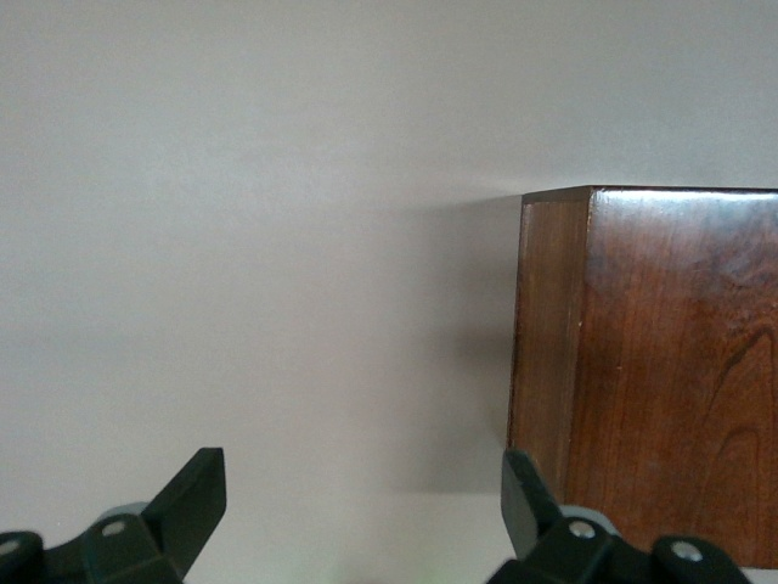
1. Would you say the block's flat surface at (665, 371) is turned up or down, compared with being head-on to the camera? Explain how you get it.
Normal (right, down, forward): [-0.03, 0.16, -0.99]
Result: Down.
